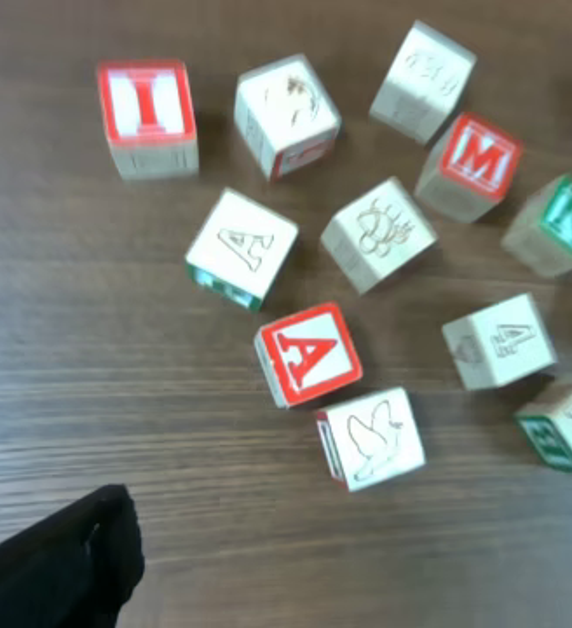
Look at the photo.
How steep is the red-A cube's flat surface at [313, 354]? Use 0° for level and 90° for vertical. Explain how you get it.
Normal (right, down, forward): x=0.12, y=-0.21, z=-0.97
Up: x=0.11, y=-0.18, z=-0.98
Result: 2°

